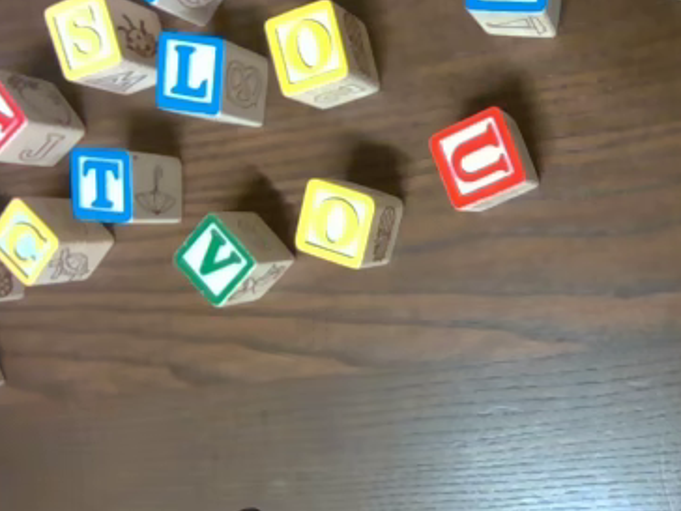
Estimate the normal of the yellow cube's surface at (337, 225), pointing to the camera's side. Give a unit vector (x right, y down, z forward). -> [-0.49, 0.08, -0.87]
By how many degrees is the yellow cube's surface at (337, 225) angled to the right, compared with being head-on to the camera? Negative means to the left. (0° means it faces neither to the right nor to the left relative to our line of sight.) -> -29
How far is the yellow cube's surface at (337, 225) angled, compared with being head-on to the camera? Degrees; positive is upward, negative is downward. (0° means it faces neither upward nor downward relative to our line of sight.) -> -2
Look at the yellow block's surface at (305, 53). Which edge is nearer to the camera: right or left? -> Right
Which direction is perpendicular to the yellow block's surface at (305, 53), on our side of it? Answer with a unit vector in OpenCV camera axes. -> [-0.48, 0.08, -0.87]
